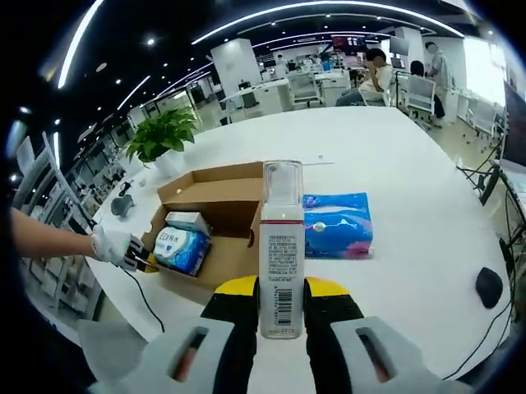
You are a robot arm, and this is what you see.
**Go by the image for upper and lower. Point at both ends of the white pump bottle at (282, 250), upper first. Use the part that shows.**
(286, 160) and (276, 339)

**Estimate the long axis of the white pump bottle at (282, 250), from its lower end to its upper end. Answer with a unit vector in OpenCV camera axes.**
[0.07, -0.97, 0.23]

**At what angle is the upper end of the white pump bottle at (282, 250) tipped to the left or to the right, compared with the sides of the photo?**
To the right by 3°

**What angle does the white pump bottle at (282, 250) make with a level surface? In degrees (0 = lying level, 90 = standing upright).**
32°

